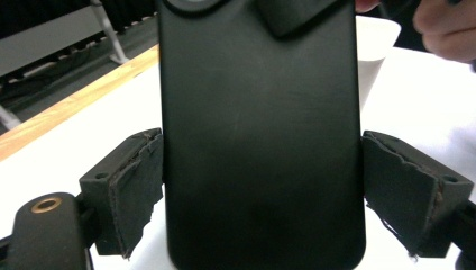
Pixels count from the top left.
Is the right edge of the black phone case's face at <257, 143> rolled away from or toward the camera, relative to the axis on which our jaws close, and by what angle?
toward by 2°
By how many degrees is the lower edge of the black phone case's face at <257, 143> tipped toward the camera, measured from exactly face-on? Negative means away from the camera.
-5
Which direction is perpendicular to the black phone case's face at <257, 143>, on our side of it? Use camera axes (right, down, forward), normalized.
(-0.04, 0.05, -1.00)
